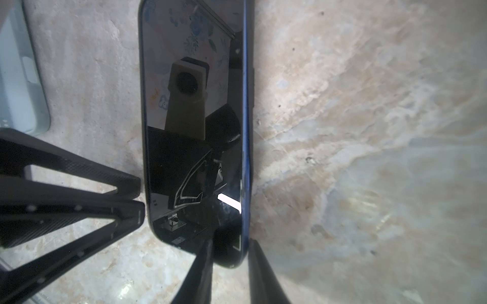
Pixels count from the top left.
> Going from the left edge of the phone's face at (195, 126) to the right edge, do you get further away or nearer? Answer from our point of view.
Nearer
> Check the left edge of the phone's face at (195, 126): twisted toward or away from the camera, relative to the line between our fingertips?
Away
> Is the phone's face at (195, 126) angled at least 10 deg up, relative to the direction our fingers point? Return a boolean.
True
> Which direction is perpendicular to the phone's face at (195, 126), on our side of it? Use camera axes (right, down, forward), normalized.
(-0.25, 0.09, -0.96)
